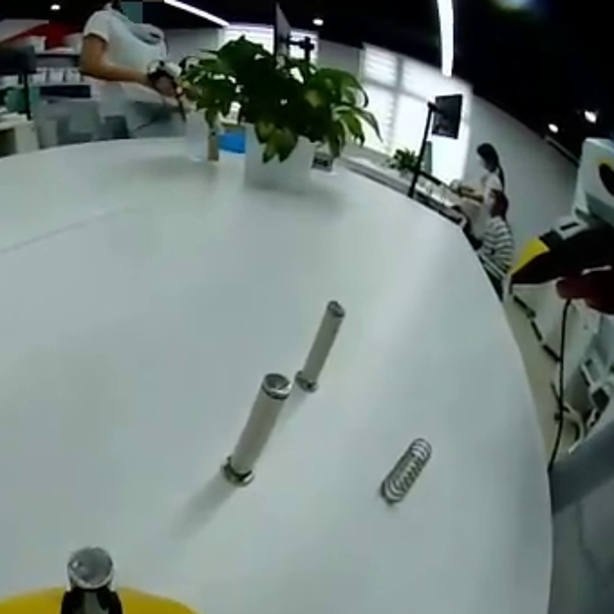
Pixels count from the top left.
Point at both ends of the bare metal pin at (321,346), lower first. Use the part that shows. (302,389) and (339,303)
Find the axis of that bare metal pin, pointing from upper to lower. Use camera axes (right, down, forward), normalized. (-0.32, 0.84, 0.43)
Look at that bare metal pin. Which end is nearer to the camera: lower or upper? upper
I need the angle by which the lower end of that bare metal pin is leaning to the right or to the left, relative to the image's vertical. left by 23°
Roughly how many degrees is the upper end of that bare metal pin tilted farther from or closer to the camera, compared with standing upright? 0°
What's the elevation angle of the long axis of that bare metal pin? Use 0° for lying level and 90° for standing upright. 90°
